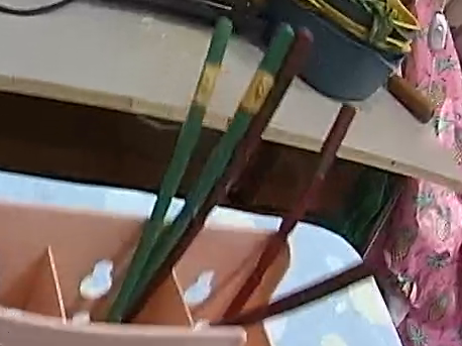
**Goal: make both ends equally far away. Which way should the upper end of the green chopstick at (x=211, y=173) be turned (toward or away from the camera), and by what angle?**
turn it away from the camera by 15 degrees

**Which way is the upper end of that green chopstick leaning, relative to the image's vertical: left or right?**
right

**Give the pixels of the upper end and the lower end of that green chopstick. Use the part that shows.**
(x=289, y=25) and (x=118, y=312)

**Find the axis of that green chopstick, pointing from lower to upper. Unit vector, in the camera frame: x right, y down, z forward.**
[0.54, -0.81, -0.22]

